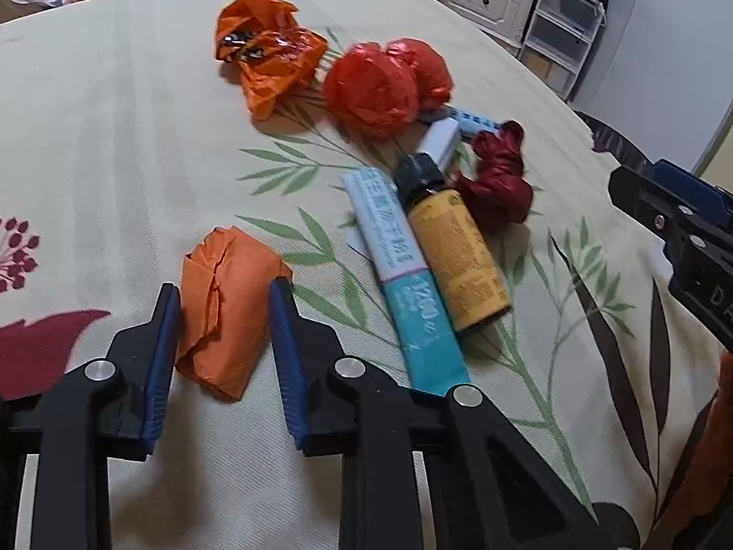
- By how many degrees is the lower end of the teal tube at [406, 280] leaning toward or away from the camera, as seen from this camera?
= 11 degrees toward the camera
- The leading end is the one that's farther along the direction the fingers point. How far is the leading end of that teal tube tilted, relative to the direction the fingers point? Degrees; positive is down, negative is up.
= -44
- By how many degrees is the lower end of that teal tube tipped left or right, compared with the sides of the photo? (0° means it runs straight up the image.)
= 20 degrees right
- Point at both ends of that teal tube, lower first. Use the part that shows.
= [442, 395] and [360, 166]
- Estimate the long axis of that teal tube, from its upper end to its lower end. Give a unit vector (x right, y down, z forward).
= (0.33, 0.92, -0.23)
